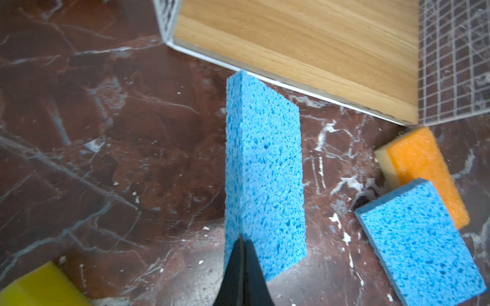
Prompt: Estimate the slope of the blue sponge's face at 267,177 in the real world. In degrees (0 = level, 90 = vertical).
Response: 29 deg.

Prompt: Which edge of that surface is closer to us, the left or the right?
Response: Left.

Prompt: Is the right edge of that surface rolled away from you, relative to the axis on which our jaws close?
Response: Yep.

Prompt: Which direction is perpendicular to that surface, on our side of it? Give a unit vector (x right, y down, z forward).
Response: (0.69, -0.12, -0.72)

